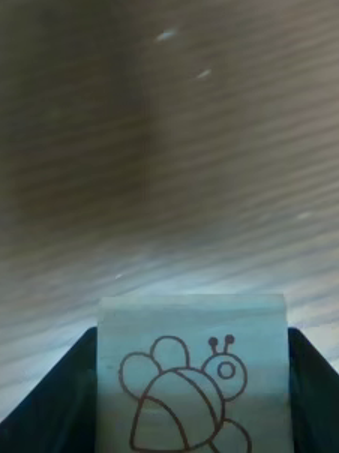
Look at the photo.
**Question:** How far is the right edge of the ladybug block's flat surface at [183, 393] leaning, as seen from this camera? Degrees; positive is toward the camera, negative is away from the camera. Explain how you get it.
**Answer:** Normal (right, down, forward): (-0.04, -0.16, -0.99)
Result: 1

